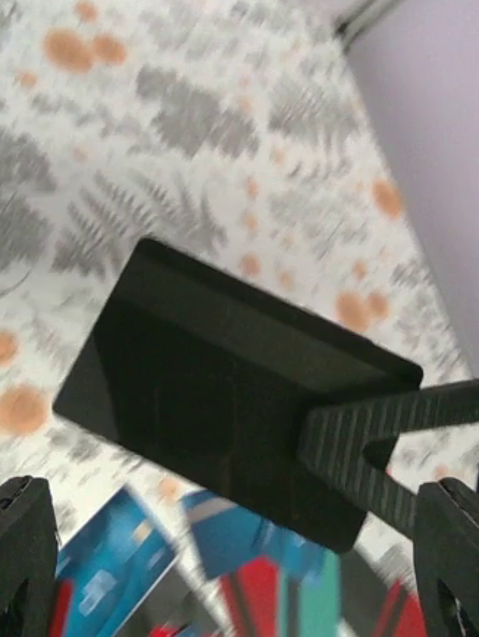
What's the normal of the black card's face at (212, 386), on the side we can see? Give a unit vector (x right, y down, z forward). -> [0.11, -0.16, -0.98]
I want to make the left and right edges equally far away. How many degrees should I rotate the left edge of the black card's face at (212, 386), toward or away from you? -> Turn it away from me by 4 degrees
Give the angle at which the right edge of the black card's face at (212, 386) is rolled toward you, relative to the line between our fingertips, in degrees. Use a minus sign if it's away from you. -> -6
